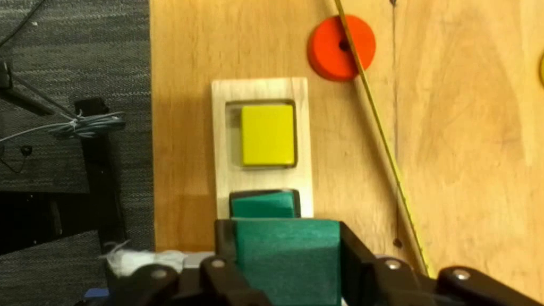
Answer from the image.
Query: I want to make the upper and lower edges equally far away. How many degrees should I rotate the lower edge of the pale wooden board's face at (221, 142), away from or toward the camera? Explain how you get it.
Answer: Normal (right, down, forward): x=0.16, y=-0.08, z=-0.98
Result: turn it 6 degrees away from the camera
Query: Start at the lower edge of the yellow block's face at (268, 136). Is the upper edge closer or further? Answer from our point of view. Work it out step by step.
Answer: Normal (right, down, forward): x=0.16, y=-0.11, z=-0.98
Result: further
